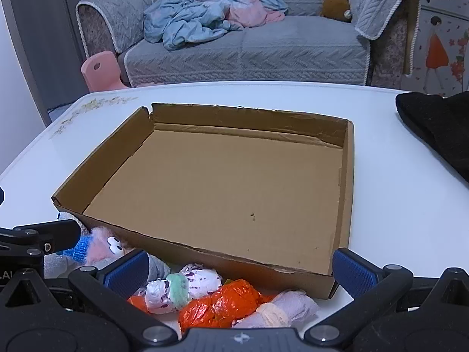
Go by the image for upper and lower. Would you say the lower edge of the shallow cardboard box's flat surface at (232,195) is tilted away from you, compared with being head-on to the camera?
no

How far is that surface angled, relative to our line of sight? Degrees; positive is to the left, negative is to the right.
9

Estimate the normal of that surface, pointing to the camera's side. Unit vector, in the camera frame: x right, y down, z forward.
(-0.11, -0.74, -0.66)

